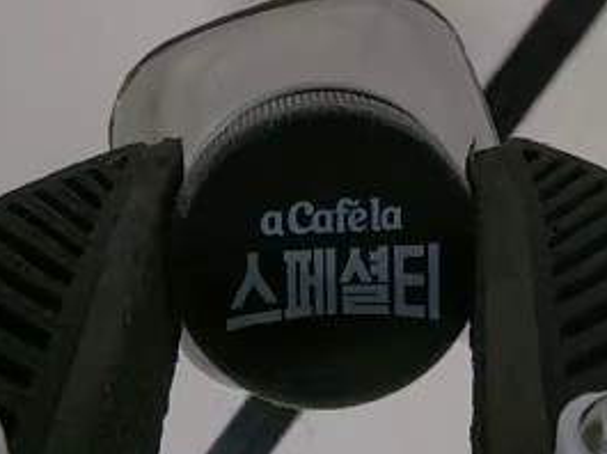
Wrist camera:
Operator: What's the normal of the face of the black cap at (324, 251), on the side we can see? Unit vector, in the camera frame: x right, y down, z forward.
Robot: [-0.03, 0.25, -0.97]
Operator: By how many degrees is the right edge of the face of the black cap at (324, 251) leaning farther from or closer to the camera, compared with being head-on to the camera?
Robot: 0°.
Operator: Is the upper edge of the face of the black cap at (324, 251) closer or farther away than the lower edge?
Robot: Closer.
